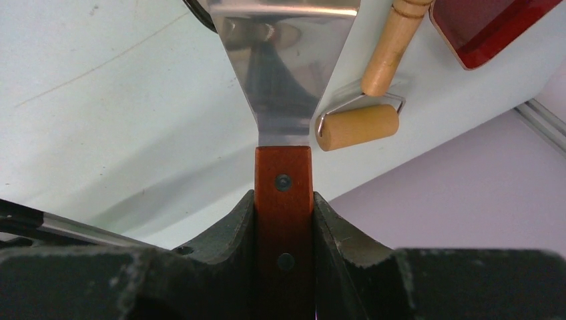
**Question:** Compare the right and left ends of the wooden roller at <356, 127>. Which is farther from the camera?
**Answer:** the right end

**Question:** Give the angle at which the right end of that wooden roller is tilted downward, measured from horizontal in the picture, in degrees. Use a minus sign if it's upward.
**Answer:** -12

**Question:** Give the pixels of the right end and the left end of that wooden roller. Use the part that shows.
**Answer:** <398, 118> and <316, 135>

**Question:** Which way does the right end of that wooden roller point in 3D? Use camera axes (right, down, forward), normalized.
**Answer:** [0.93, -0.22, 0.30]

